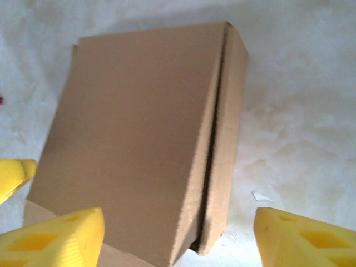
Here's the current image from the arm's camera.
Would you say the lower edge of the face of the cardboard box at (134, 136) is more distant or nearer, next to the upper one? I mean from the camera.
nearer
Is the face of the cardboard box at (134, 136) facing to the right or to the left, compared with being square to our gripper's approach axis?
left
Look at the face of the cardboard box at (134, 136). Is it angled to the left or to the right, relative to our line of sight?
left
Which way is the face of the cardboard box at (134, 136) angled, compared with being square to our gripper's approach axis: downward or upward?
up
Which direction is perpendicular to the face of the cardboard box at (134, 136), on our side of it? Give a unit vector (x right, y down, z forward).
[-0.42, -0.22, -0.88]
